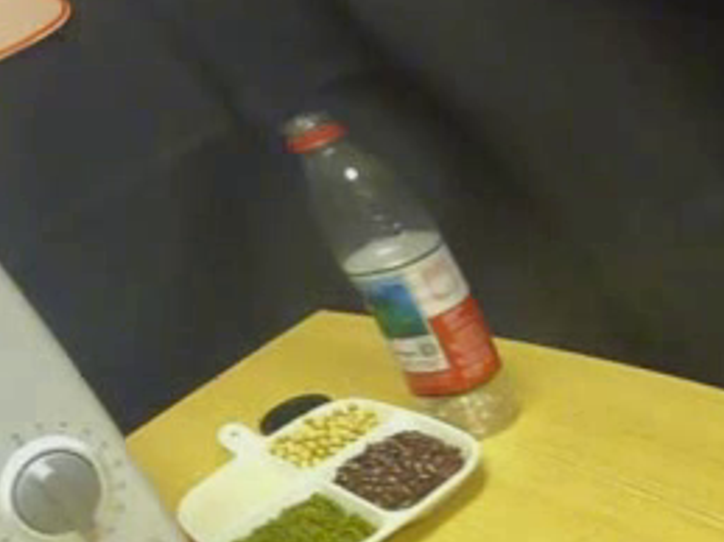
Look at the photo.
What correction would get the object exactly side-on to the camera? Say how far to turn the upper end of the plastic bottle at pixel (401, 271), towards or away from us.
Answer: turn it away from us by 9°
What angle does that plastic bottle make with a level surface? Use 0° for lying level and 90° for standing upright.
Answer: 77°
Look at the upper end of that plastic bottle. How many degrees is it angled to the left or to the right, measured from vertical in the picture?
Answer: to the left by 30°
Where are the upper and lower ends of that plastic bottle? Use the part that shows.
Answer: (299, 115) and (483, 436)
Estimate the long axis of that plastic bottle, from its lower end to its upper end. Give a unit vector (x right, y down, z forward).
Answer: (-0.42, -0.90, -0.14)
